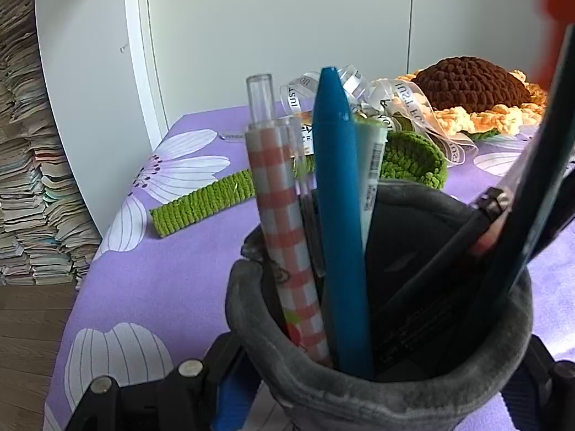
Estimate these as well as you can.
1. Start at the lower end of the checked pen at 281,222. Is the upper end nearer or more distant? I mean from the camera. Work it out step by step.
Ends: upper 258,75; lower 317,366
Axis, lower to upper (right, down, forward): x=-0.19, y=-0.97, z=-0.16
Result: Nearer.
